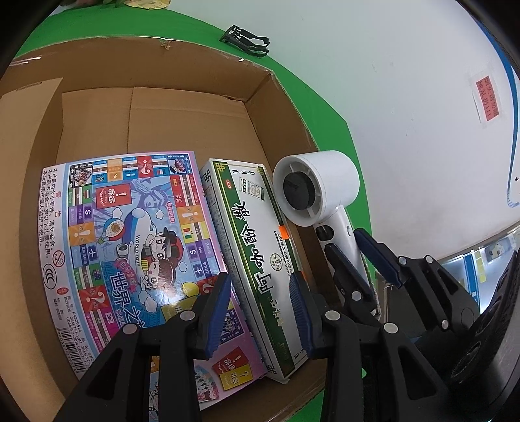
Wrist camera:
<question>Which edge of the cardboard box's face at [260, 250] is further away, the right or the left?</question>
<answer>the right edge</answer>
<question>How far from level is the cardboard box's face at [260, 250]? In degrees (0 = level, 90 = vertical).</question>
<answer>1 degree</answer>
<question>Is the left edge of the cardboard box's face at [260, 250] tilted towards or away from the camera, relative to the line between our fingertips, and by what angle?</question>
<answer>towards the camera by 34 degrees</answer>
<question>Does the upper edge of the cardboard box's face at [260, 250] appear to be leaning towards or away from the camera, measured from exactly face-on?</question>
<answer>away from the camera</answer>
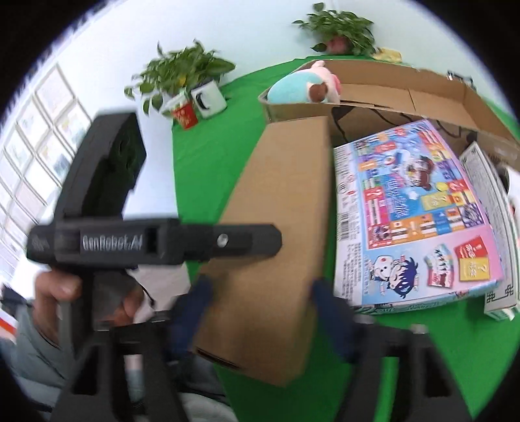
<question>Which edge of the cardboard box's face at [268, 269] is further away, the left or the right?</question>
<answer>the left edge</answer>
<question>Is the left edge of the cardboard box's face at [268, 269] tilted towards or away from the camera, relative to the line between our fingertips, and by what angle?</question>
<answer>away from the camera by 18 degrees</answer>
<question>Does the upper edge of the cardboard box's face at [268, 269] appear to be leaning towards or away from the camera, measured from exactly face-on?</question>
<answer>away from the camera</answer>
